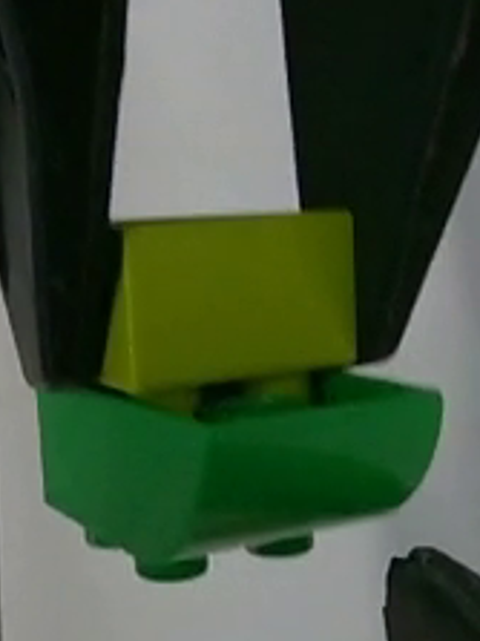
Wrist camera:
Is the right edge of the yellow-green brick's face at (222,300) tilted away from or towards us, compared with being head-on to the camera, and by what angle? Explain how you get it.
Normal (right, down, forward): [0.51, 0.06, -0.86]
Result: 30 degrees away
